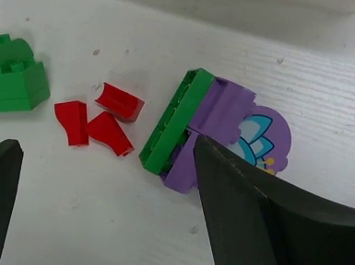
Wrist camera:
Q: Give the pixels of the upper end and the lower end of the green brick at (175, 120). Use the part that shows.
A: (204, 70) and (146, 169)
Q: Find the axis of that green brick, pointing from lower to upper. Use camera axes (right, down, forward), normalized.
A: x=0.50, y=-0.86, z=-0.03
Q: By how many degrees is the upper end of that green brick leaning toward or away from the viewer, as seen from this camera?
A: 0 degrees.
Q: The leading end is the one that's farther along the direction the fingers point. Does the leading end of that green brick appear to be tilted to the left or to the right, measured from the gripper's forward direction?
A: Right.
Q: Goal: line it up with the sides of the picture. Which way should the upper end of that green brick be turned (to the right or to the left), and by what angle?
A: Turn it 30 degrees left.
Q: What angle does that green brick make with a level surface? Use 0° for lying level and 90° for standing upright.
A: 0 degrees.
